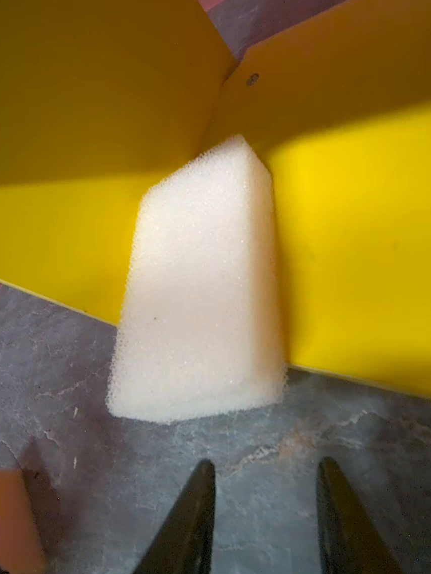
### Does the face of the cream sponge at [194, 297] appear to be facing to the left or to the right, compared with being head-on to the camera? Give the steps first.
Normal (right, down, forward): x=-0.60, y=-0.37, z=-0.71
Result: Left.

